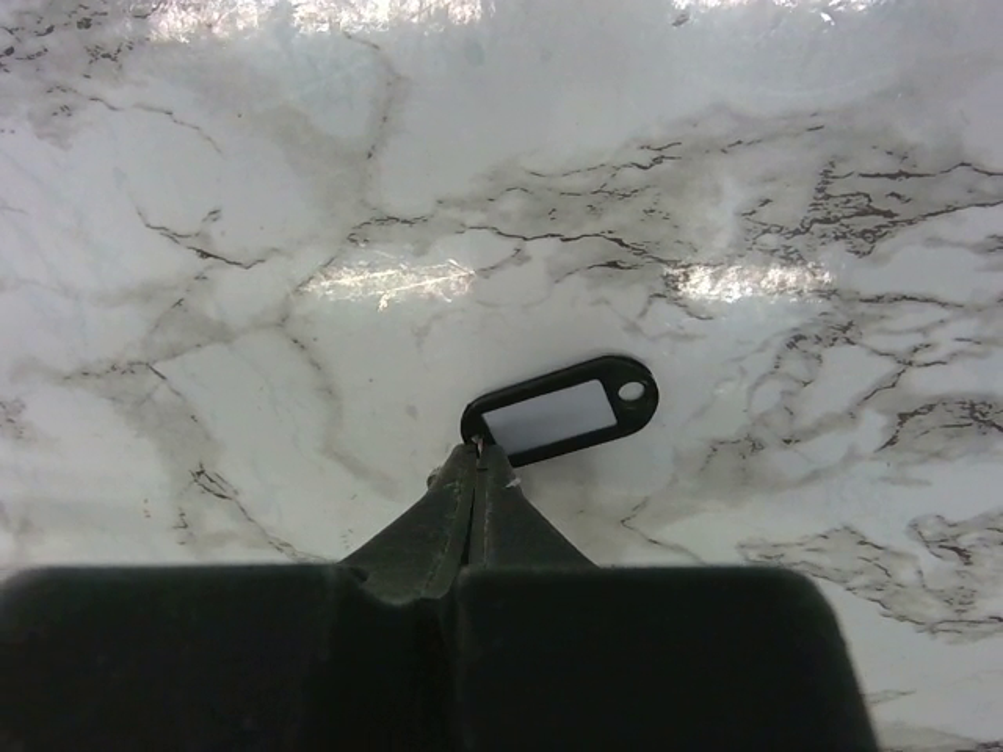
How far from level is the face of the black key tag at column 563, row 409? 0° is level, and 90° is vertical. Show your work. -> Normal (right, down, forward): (-0.13, 0.41, -0.90)
Up: (-0.13, 0.44, -0.89)
Result: 2°.
